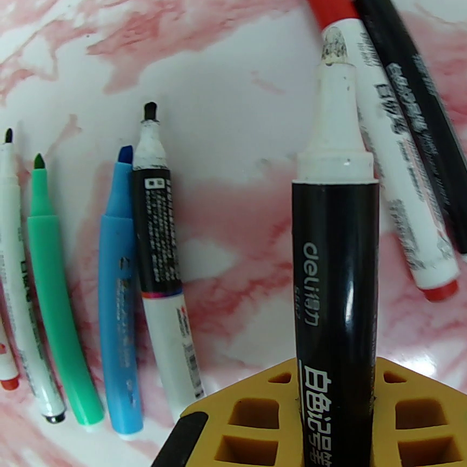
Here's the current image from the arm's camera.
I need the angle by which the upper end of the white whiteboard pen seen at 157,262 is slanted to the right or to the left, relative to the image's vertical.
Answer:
left by 7°
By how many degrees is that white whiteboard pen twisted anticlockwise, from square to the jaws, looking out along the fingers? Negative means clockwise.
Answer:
7
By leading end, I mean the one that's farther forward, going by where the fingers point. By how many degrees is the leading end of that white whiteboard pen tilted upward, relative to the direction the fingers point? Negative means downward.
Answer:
59
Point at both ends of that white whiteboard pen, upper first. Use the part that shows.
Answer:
150,102 and 190,417
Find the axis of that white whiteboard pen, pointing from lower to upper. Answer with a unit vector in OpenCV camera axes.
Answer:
(-0.09, -1.00, -0.03)
